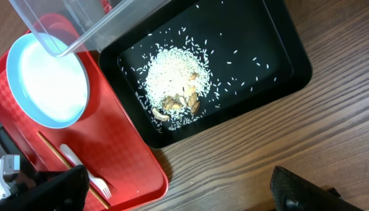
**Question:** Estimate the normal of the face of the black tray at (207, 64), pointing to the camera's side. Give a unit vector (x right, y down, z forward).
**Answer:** x=-0.20, y=0.28, z=-0.94

